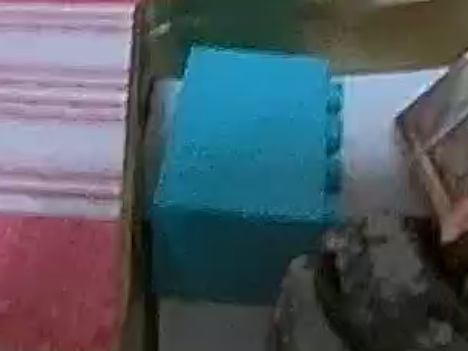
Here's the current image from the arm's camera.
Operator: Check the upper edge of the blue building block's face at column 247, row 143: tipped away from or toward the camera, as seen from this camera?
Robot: away from the camera
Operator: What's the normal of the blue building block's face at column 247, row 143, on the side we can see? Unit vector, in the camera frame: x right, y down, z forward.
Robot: [0.04, -0.72, -0.69]
